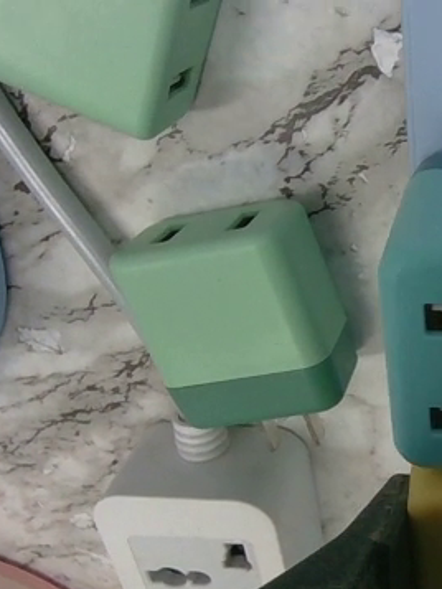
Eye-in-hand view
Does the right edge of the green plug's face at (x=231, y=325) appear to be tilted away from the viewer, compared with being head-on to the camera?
no
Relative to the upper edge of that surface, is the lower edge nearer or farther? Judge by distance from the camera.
farther
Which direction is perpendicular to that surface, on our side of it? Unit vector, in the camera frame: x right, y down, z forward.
x=-0.35, y=0.41, z=-0.84
